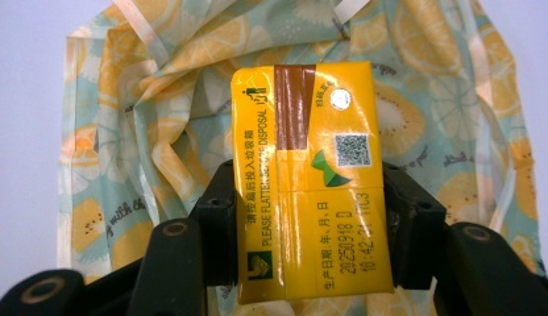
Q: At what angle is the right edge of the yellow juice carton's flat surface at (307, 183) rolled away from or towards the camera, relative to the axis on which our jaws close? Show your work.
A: Normal (right, down, forward): [-0.06, -0.15, -0.99]
Line between the fingertips: [1.00, 0.01, -0.01]
Result: towards the camera by 3°
